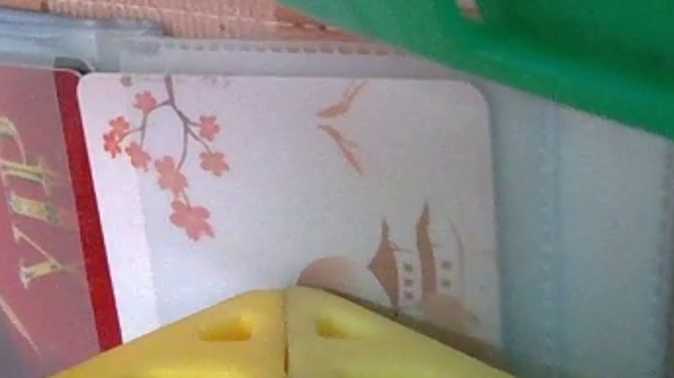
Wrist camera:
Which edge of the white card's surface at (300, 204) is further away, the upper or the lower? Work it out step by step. Normal (right, down, forward): [-0.40, 0.36, -0.84]
Result: lower
